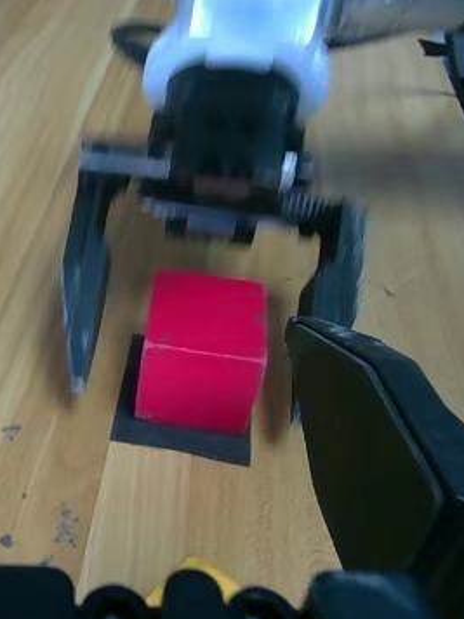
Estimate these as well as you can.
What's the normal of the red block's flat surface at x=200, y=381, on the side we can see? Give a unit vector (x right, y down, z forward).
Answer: (-0.04, 0.63, -0.78)
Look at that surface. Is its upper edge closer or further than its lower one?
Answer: Closer
